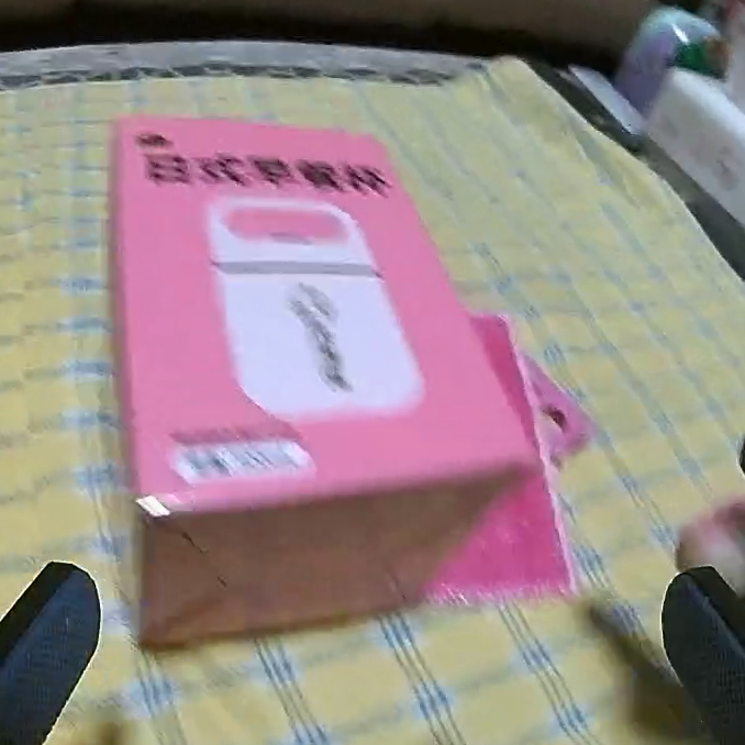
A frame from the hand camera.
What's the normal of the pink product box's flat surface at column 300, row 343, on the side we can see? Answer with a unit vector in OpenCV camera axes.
[0.31, -0.61, -0.73]
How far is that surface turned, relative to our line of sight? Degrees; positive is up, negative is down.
41
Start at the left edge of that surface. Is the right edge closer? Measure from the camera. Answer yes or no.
no
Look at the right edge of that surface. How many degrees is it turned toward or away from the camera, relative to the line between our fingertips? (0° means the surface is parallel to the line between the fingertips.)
17 degrees away
